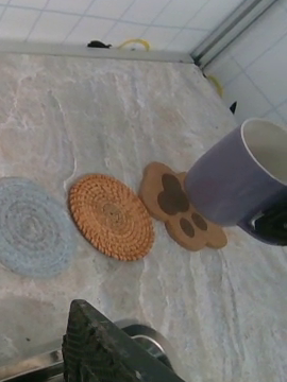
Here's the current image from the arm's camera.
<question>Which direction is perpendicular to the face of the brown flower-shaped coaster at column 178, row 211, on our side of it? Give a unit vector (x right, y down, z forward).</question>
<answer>x=0.62, y=-0.50, z=-0.60</answer>
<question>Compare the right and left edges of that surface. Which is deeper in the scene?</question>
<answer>The right edge.</answer>
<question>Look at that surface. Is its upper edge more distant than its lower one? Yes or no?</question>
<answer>Yes.</answer>
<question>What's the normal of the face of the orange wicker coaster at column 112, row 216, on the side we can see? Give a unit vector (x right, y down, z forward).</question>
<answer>x=0.63, y=-0.51, z=-0.59</answer>
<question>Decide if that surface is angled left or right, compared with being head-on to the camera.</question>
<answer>Right.</answer>
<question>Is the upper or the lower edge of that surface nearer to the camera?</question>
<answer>The lower edge.</answer>
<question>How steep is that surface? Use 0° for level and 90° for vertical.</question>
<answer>1°.</answer>
